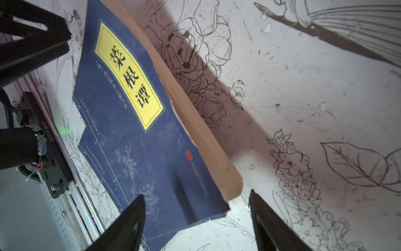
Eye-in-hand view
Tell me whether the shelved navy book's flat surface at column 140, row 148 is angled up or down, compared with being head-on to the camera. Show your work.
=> Normal (right, down, forward): [-0.48, 0.13, -0.87]
Result: down
